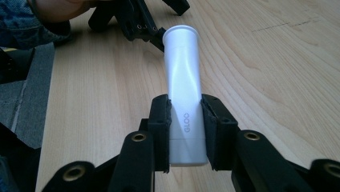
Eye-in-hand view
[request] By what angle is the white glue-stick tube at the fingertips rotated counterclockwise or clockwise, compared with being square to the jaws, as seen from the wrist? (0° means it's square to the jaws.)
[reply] 4° counterclockwise
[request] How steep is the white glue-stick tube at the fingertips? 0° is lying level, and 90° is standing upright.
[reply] 19°
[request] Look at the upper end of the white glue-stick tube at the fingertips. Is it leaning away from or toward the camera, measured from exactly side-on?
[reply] away from the camera
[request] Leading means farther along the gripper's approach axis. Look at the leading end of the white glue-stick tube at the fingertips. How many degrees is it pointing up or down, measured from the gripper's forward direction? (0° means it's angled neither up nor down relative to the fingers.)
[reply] 58° up
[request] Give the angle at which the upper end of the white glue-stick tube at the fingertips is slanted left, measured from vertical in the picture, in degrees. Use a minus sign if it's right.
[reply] 4
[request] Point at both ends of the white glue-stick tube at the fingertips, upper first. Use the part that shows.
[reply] (179, 25) and (190, 165)
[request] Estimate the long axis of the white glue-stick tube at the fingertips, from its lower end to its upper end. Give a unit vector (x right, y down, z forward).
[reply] x=-0.05, y=-0.97, z=0.24
